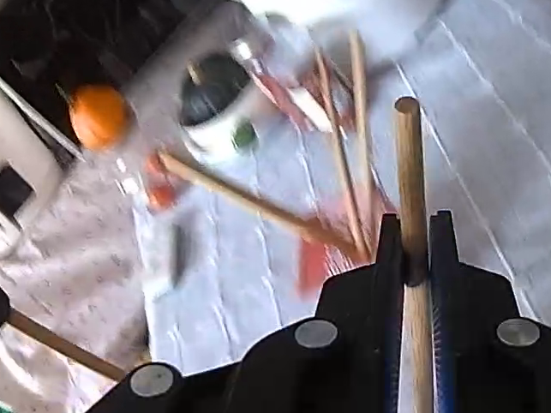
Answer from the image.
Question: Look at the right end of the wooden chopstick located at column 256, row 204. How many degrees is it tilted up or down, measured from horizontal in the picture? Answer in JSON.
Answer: {"direction": "down", "degrees": 25}

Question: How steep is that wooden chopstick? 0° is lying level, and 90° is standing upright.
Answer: 53 degrees

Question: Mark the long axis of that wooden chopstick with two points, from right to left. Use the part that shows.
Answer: column 358, row 248 and column 157, row 155

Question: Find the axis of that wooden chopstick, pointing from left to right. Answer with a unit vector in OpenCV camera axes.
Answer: x=0.91, y=0.41, z=0.01

